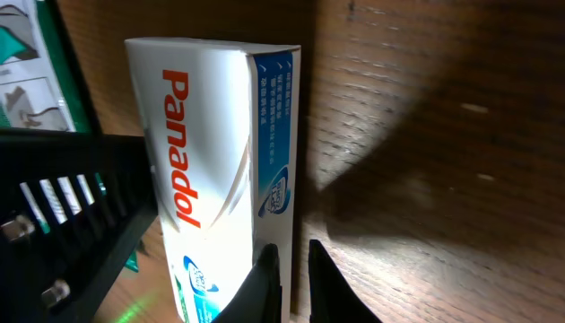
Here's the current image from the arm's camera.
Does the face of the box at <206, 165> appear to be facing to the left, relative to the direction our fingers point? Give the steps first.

Normal (right, down, forward): x=-0.57, y=0.33, z=-0.76
Fingers: x=0.01, y=-0.42, z=0.91
Result: Yes

